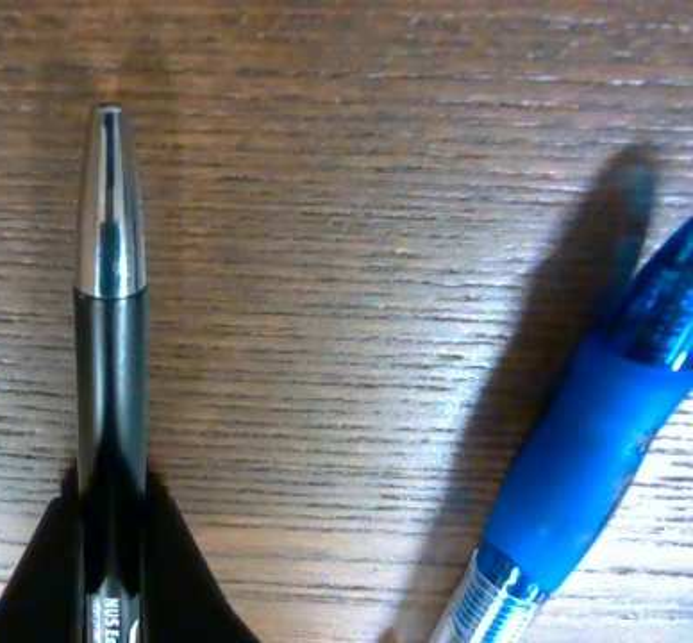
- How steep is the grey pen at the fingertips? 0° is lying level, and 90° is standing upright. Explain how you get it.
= Ends: lower (114, 642); upper (109, 104)
Axis, upper to lower (right, down, forward): x=-0.14, y=0.93, z=0.35
Up: x=0.23, y=0.49, z=-0.84
Result: 7 degrees
